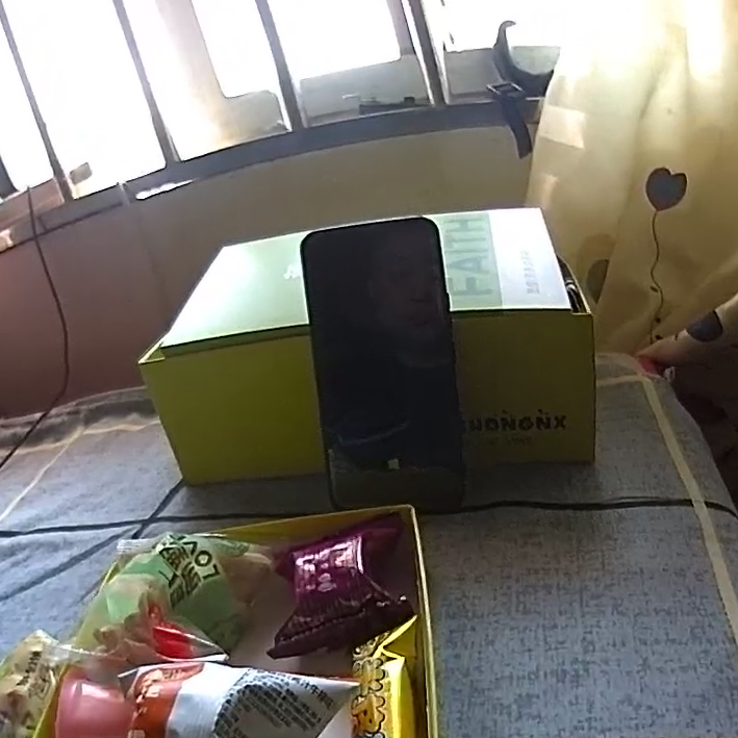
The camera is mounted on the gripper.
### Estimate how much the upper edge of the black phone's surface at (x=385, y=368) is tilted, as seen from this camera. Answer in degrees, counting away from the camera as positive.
-2

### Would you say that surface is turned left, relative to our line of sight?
yes

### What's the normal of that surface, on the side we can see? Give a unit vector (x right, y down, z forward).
[-0.26, 0.04, -0.97]

